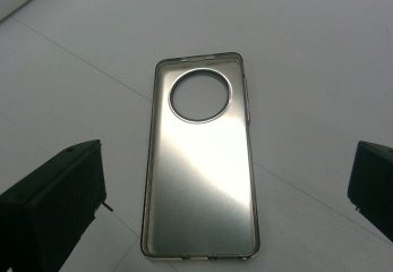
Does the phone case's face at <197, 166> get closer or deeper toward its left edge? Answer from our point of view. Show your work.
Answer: Normal (right, down, forward): x=-0.16, y=-0.42, z=-0.90
Result: deeper
